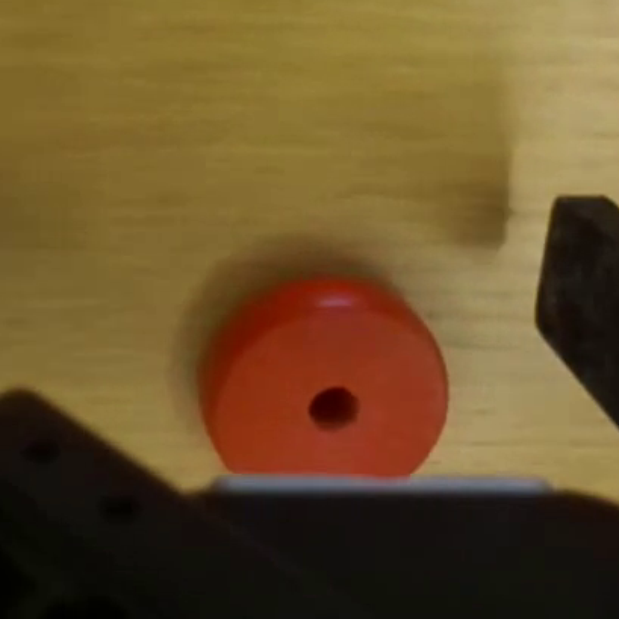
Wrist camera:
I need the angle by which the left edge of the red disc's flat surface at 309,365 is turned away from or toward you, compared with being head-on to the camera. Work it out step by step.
Normal (right, down, forward): [0.25, 0.45, -0.86]
Result: toward by 16 deg
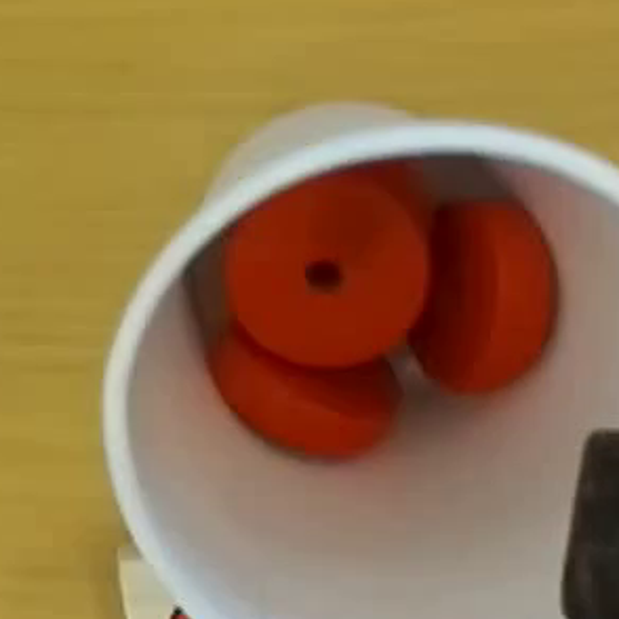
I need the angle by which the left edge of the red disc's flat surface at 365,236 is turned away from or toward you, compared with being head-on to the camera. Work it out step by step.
Normal (right, down, forward): [-0.13, 0.11, -0.99]
Result: away by 6 deg
